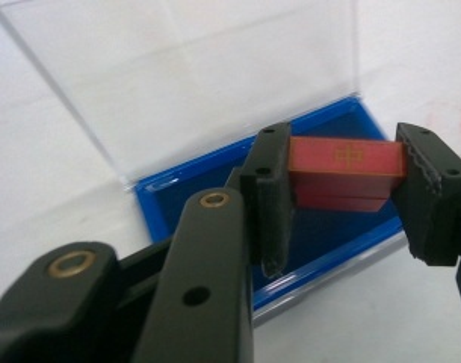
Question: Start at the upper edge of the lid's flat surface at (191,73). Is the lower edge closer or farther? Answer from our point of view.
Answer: Closer.

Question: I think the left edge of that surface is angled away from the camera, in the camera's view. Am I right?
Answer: Yep.

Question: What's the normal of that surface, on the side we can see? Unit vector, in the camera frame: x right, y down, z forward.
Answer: (-0.17, -0.41, -0.90)

